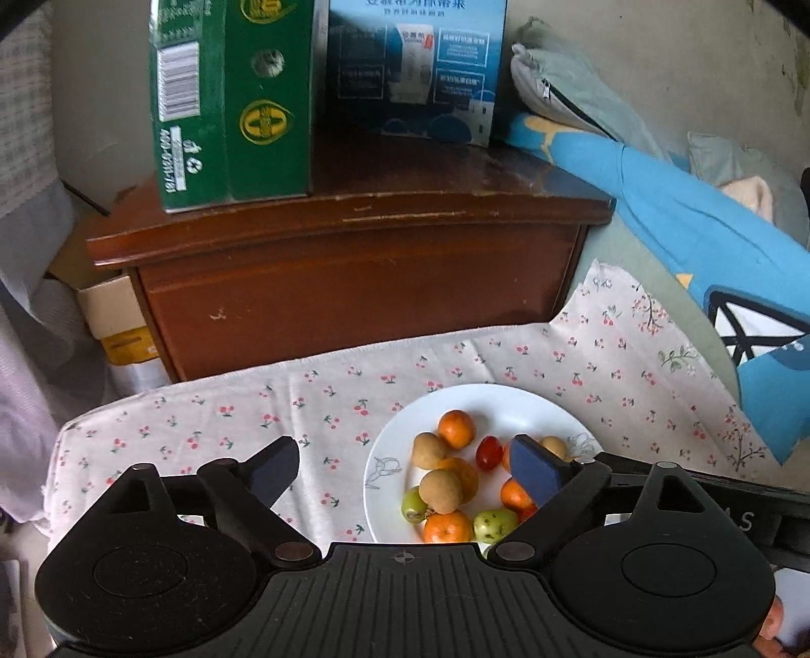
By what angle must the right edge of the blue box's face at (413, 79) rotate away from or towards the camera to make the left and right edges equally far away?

turn it 7 degrees away from the camera

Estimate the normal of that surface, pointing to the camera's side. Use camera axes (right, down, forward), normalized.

x=-0.14, y=0.61, z=-0.78

